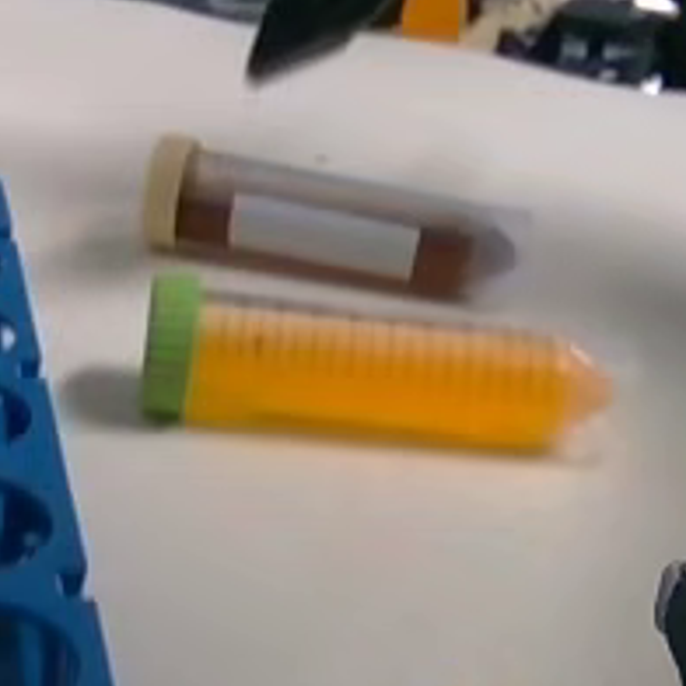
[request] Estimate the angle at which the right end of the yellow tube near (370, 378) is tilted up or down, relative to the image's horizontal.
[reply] 6° down.
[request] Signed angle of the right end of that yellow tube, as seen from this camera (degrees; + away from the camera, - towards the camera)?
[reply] 7
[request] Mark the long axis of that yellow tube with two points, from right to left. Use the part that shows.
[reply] (608, 405) and (144, 354)
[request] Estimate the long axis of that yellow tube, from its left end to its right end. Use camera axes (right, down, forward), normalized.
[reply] [0.99, 0.12, 0.10]
